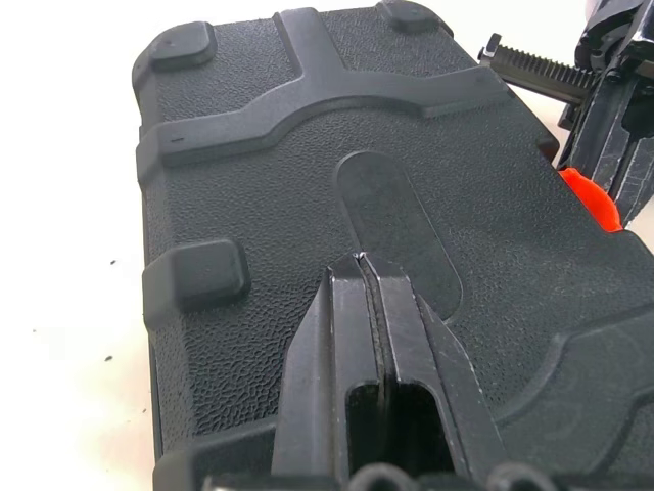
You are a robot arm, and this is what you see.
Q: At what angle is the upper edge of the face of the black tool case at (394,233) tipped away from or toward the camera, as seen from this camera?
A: Away by 32 degrees
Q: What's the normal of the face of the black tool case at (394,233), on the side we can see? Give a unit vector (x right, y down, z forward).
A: [0.05, -0.50, -0.87]
